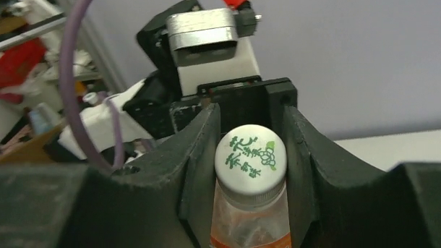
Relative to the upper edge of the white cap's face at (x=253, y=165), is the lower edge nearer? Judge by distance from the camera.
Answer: yes
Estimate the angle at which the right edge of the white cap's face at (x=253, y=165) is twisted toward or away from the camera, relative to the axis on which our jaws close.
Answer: 1 degree toward
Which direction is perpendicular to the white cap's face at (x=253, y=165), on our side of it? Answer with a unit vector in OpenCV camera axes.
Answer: (-0.12, -0.43, -0.90)
